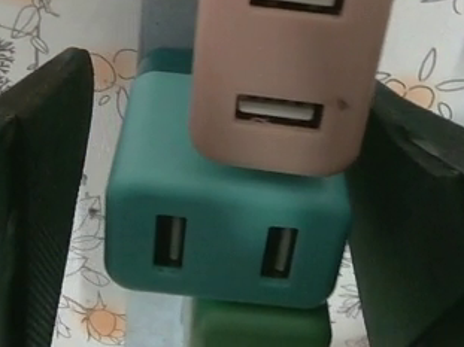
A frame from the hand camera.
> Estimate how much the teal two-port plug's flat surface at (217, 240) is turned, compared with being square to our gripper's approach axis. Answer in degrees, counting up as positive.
28
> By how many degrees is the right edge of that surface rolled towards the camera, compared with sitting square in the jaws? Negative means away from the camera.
3
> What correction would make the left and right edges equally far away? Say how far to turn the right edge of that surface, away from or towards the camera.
turn it away from the camera by 3 deg
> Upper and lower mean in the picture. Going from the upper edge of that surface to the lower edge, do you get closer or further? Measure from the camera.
further
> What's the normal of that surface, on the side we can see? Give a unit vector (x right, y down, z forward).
[-0.02, 0.63, -0.78]
